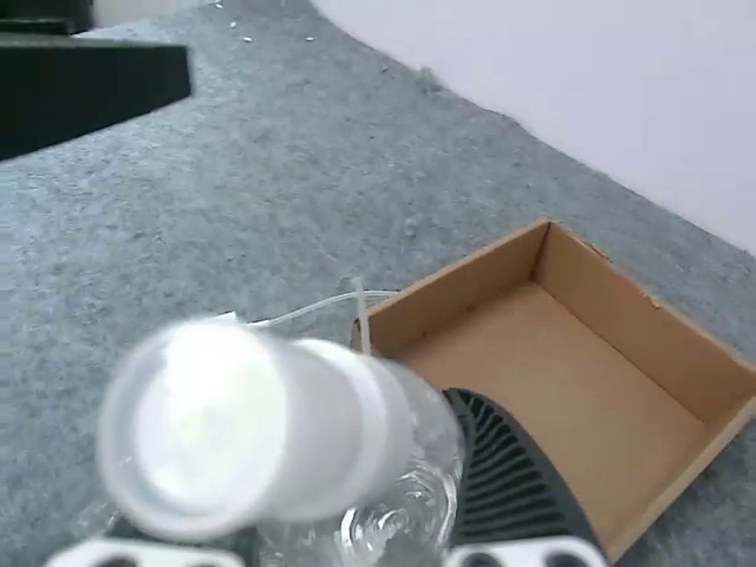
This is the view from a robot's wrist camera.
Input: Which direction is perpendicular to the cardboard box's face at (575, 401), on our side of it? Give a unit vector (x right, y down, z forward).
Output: [0.08, -0.66, -0.75]
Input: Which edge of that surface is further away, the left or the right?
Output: the right edge
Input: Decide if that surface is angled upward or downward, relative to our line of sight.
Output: upward
